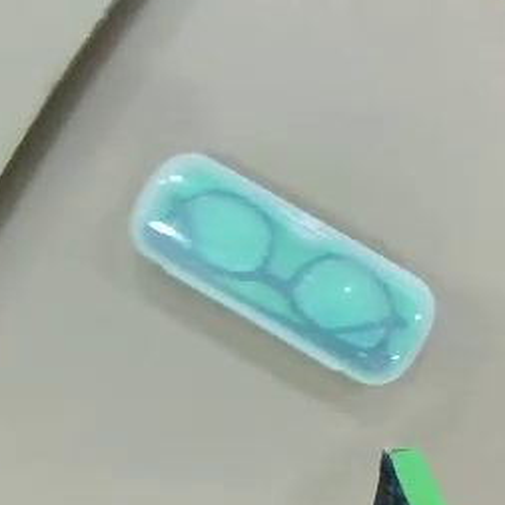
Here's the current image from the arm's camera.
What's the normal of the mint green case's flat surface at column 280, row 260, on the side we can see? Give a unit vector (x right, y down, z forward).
(-0.02, -0.27, -0.96)

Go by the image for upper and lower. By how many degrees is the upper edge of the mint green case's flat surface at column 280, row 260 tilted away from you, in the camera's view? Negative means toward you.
15

